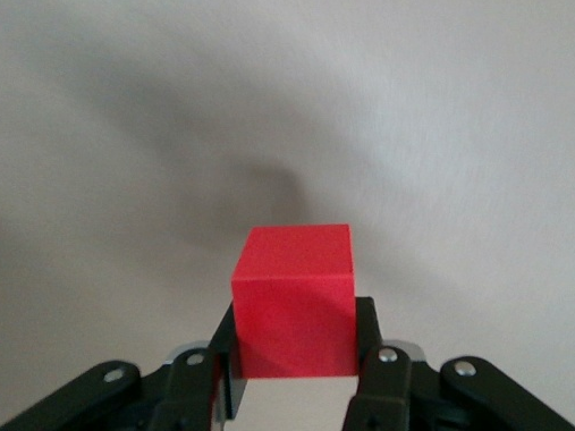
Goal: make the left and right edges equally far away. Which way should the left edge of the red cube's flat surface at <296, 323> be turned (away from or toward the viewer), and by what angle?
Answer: Turn it toward the viewer by 5 degrees
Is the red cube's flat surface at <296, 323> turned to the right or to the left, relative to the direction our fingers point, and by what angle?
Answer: 0 degrees
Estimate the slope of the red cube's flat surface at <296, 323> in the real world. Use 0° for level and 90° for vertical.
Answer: 3 degrees
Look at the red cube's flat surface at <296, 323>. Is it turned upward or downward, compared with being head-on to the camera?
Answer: Downward
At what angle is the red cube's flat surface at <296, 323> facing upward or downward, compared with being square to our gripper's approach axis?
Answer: Downward by 3 degrees
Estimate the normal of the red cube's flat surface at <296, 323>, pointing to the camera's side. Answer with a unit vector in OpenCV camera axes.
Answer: (-0.09, 0.29, -0.95)
